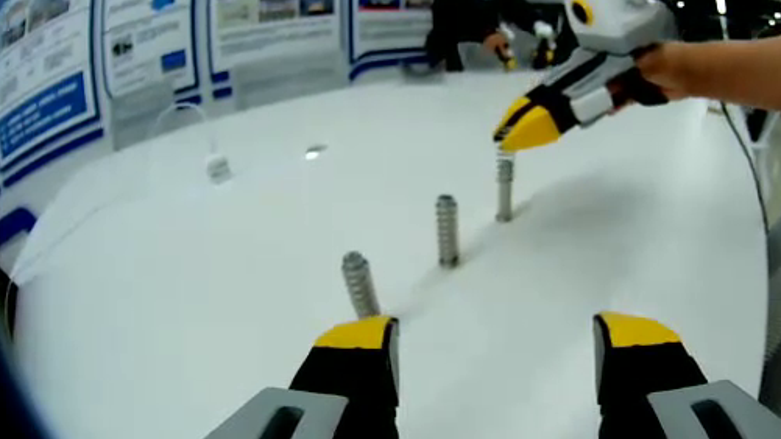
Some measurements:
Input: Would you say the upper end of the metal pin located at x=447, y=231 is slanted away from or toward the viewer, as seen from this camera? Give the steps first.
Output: Ends: upper x=445, y=195; lower x=449, y=267
Axis, lower to upper (right, down, forward): (-0.12, -0.85, -0.52)
Result: toward the viewer
